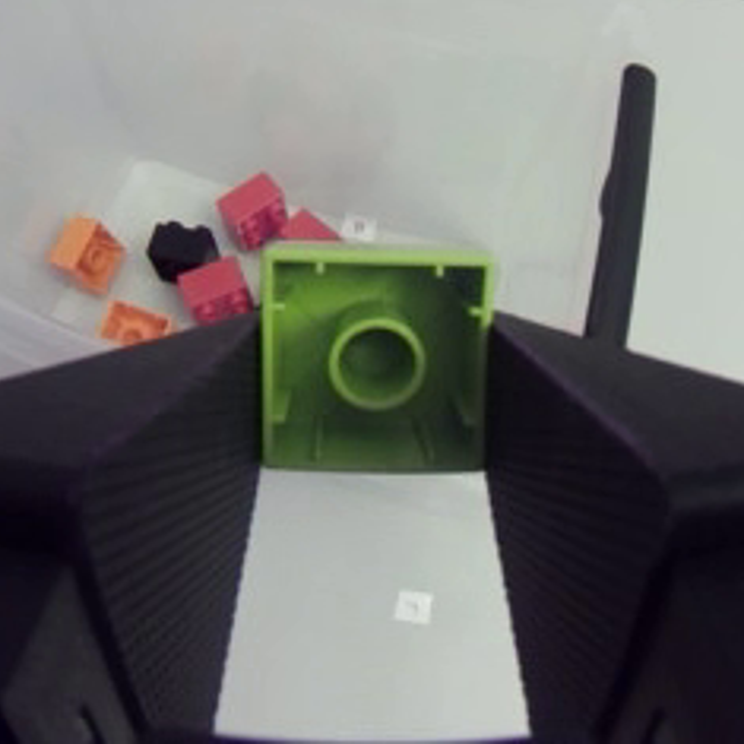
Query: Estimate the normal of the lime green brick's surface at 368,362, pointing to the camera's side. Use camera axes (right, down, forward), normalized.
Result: [0.07, 0.20, -0.98]
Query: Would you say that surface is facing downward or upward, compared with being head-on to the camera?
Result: down
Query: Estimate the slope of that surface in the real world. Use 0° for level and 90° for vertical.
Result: 29°
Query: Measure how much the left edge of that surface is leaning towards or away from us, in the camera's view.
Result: 4° towards
